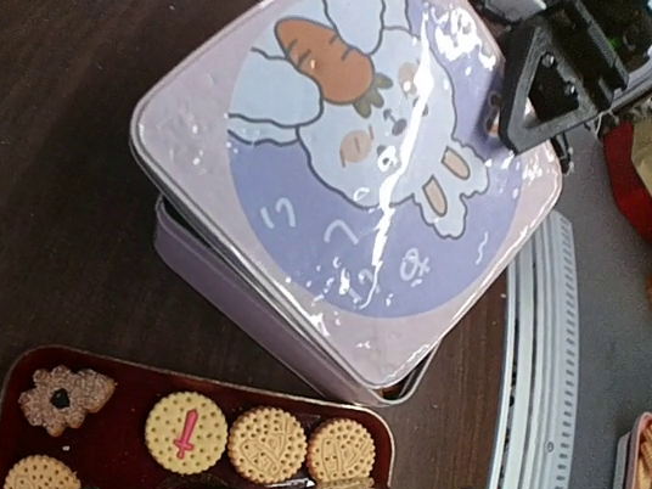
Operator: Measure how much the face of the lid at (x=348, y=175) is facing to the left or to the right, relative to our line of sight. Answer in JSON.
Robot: {"direction": "right", "degrees": 26}
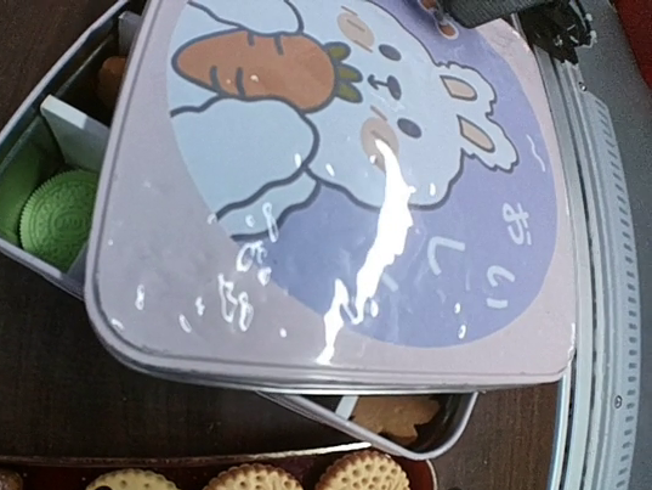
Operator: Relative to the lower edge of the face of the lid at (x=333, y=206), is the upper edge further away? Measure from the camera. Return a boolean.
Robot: true
